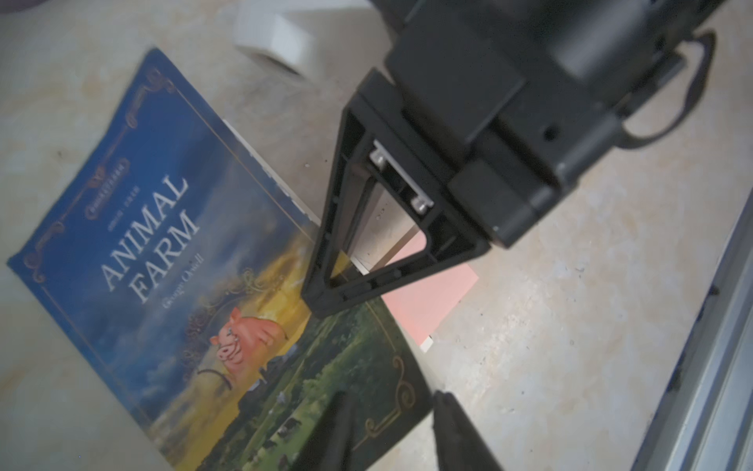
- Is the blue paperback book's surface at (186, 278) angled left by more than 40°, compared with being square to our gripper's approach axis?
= no
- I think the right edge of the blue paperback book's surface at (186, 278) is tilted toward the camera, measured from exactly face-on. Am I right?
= yes
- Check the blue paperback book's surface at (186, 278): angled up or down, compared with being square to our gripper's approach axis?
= up
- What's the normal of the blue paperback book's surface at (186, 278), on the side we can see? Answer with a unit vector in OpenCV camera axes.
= (-0.25, -0.05, -0.97)
